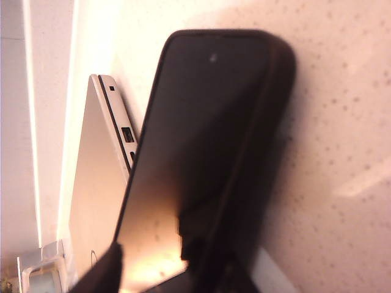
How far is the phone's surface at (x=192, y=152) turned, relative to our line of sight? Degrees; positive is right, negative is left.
-51

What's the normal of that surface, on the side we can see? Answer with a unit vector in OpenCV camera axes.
[-0.77, -0.01, -0.63]

